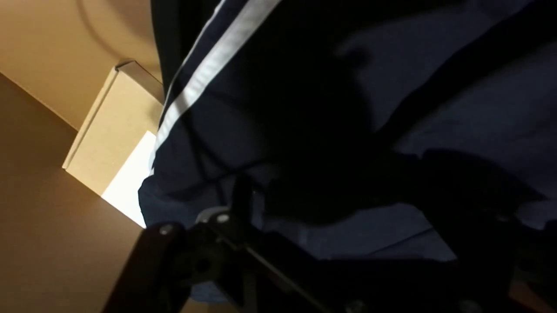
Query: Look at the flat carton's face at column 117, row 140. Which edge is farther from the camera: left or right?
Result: Left.
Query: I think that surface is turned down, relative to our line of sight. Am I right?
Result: Yes.
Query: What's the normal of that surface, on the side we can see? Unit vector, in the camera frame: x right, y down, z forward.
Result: (-0.23, 0.49, -0.84)
